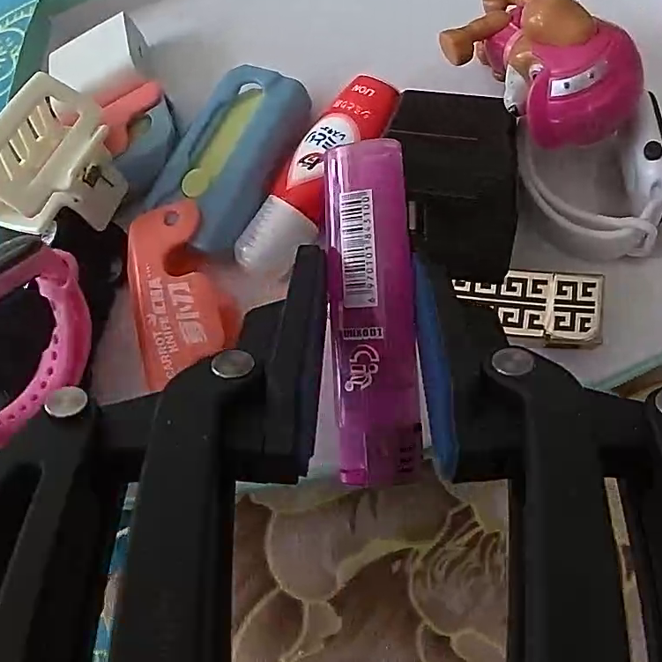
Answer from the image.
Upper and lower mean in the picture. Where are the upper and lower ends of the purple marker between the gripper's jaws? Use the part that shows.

(358, 140) and (384, 485)

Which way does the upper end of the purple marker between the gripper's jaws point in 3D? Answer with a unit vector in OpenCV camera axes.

[-0.07, -1.00, -0.07]

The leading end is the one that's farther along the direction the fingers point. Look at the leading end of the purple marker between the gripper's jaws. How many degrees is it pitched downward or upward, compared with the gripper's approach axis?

Up by 57°.

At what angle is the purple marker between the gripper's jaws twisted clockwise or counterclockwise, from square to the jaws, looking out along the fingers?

CCW by 5°.

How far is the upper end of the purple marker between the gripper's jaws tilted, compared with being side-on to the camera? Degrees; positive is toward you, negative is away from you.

3

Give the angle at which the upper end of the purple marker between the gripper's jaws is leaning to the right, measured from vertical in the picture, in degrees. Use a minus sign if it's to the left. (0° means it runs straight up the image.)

-4

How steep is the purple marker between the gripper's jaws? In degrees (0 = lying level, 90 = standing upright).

15°.

